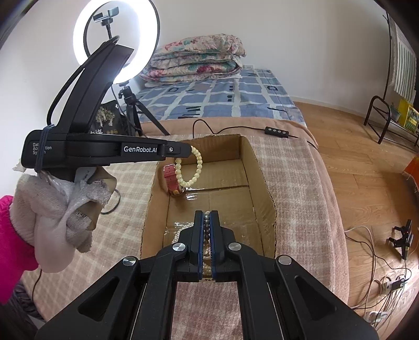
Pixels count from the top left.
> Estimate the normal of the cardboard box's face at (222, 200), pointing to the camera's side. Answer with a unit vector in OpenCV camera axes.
[-0.13, -0.70, -0.70]
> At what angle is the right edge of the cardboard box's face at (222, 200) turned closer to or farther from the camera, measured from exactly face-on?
4 deg closer
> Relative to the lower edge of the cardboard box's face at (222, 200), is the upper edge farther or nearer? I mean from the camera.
farther
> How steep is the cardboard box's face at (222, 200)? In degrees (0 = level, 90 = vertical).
1 deg
